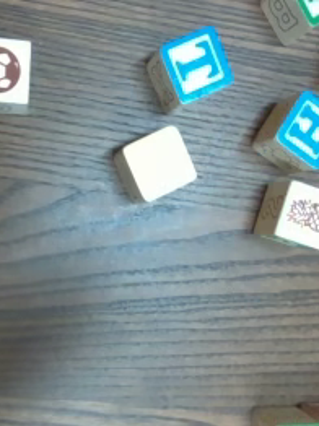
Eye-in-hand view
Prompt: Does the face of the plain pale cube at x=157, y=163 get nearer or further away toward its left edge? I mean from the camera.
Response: nearer

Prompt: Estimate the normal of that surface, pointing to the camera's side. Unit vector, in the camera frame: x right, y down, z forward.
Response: x=0.23, y=0.00, z=-0.97

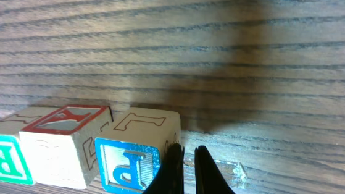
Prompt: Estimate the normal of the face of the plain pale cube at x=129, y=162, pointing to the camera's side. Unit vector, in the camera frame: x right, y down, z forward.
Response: x=-0.28, y=0.34, z=-0.90

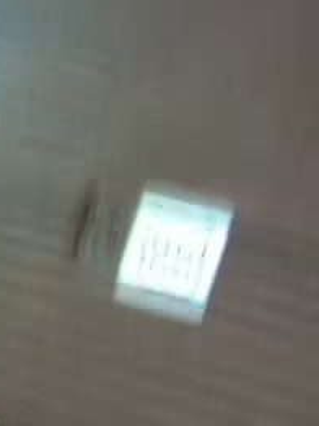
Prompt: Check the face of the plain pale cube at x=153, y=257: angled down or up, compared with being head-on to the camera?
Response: down

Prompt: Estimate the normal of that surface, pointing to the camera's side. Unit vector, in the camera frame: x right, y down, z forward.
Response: x=0.51, y=0.25, z=-0.82

